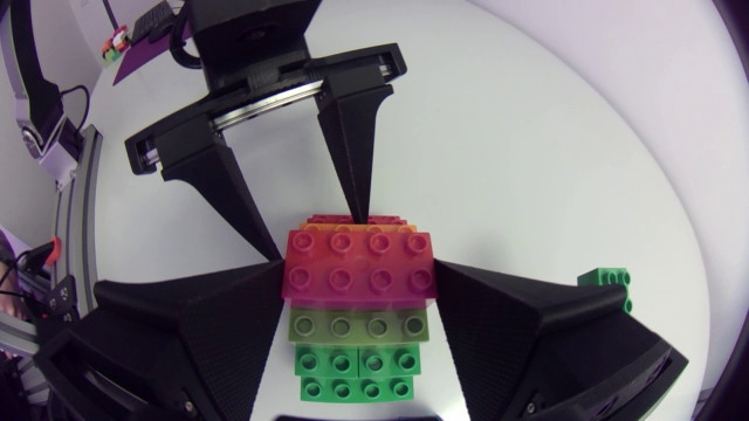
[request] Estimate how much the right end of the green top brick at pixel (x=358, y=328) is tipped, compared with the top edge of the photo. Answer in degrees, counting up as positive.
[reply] 0
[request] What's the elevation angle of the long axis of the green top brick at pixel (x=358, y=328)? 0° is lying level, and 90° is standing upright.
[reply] 3 deg
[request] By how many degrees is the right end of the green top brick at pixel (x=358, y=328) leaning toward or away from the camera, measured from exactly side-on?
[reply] 3 deg away from the camera
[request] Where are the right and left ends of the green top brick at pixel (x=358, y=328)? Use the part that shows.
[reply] (x=427, y=325) and (x=290, y=326)
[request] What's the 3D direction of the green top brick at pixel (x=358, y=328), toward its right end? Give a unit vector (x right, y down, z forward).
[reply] [0.99, 0.02, 0.10]
